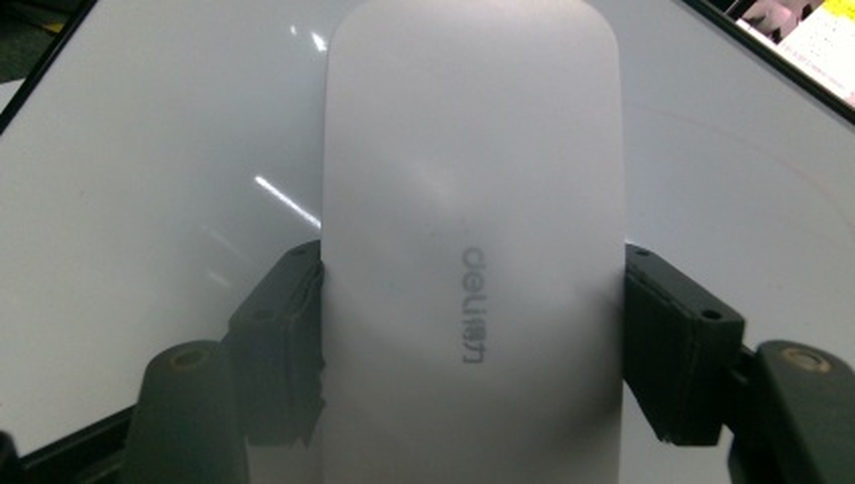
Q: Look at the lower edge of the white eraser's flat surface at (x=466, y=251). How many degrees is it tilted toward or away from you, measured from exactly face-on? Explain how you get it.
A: Normal (right, down, forward): x=0.00, y=-0.04, z=-1.00
Result: 1° toward
